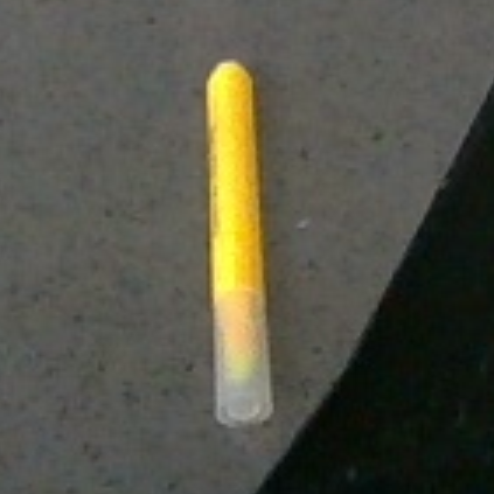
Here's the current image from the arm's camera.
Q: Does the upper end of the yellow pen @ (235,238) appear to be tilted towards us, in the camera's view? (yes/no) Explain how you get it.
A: Ends: upper (226,64); lower (245,425)
Axis, lower to upper (right, down, forward): (-0.06, -0.79, 0.61)
Result: No.
